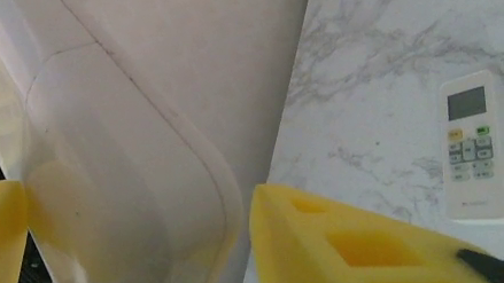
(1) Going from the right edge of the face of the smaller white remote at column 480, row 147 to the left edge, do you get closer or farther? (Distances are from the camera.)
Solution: Farther.
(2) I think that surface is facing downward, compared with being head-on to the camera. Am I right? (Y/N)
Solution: N
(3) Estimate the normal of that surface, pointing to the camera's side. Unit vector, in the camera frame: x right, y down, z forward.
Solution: x=-0.85, y=-0.30, z=-0.44
